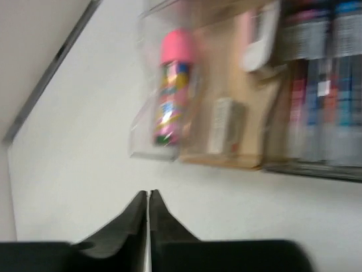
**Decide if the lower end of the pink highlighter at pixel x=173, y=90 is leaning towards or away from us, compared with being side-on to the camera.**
Towards

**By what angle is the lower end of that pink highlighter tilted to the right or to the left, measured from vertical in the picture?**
9 deg left

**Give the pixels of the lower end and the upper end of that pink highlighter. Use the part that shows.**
x=164, y=146 and x=183, y=29

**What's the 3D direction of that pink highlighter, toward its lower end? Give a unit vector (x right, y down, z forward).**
[-0.15, 0.98, -0.09]

